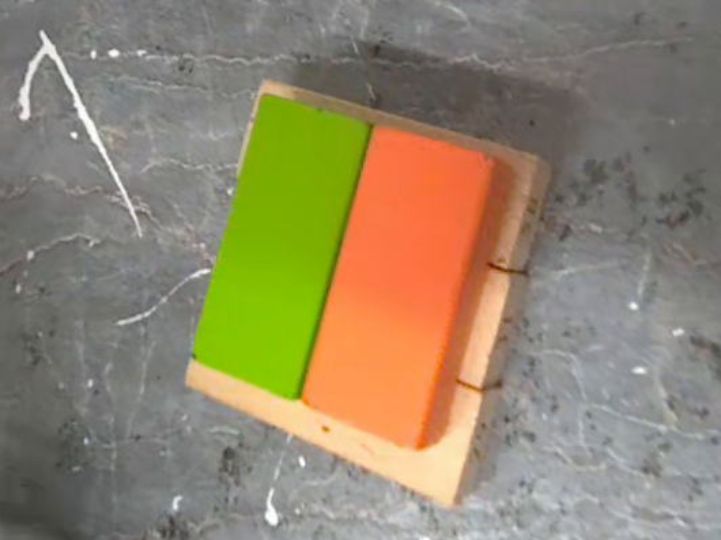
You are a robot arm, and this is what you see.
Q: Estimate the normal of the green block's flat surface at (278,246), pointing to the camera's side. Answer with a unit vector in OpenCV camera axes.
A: (-0.45, -0.05, -0.89)
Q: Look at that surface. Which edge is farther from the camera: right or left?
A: the left edge
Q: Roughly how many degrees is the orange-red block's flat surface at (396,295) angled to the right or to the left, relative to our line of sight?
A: to the left by 23 deg
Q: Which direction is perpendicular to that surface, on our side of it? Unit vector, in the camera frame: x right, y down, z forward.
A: (-0.43, -0.03, -0.90)
